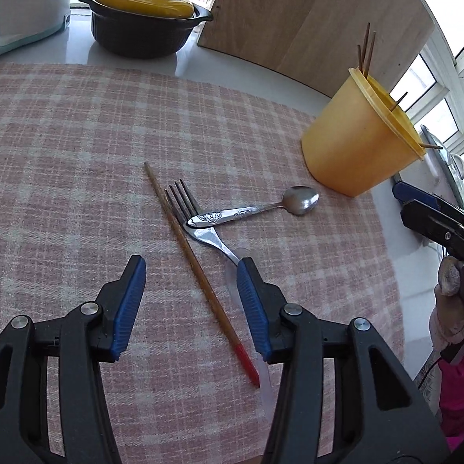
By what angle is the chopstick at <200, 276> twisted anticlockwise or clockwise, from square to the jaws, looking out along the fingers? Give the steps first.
Ends: upper <144, 162>; lower <259, 386>
Axis, lower to upper (right, down, forward): x=-0.48, y=-0.87, z=0.10
Fingers: x=-0.18, y=-0.38, z=0.91
Result: Anticlockwise by 31°.
